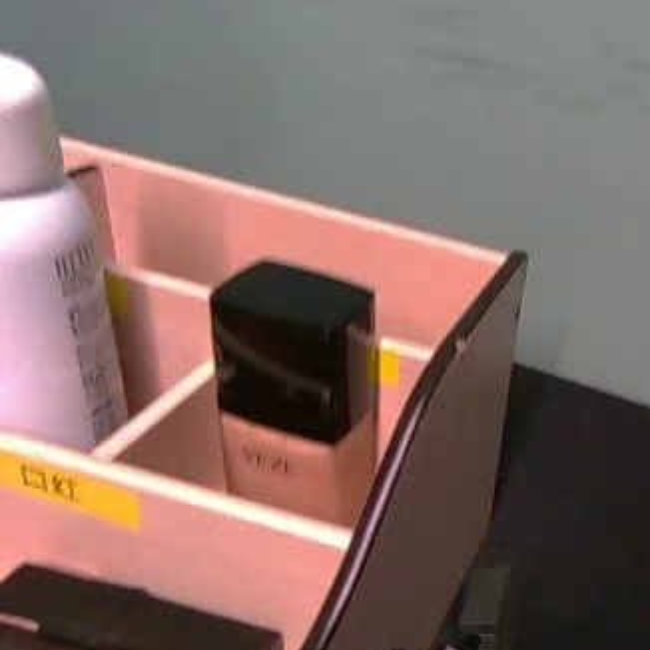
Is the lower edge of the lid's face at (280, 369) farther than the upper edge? Yep
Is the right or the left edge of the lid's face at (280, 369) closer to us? The right edge
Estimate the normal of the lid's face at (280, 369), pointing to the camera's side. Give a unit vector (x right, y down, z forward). x=-0.47, y=0.46, z=-0.75
